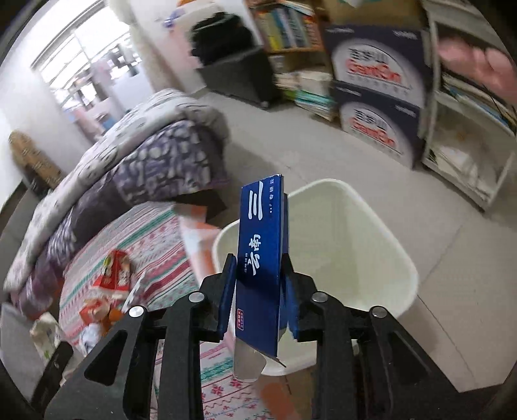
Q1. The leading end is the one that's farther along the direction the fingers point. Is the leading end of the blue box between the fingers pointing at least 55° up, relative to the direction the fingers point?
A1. yes

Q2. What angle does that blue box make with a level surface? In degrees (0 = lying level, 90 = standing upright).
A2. 23°

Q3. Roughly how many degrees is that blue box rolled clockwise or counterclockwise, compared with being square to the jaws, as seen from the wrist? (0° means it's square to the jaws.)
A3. 3° clockwise

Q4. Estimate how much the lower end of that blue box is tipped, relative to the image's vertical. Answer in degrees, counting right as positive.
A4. -3

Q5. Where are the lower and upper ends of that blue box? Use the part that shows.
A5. x=255, y=356 and x=265, y=174

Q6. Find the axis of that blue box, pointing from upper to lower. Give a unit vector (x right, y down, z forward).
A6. (-0.06, 0.98, -0.21)

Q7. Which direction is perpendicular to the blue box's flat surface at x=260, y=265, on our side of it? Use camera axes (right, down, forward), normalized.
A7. (-0.69, -0.19, -0.70)

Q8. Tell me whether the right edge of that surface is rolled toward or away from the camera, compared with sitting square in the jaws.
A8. toward

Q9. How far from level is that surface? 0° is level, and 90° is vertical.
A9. 30°

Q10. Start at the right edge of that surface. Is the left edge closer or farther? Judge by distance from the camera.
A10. farther

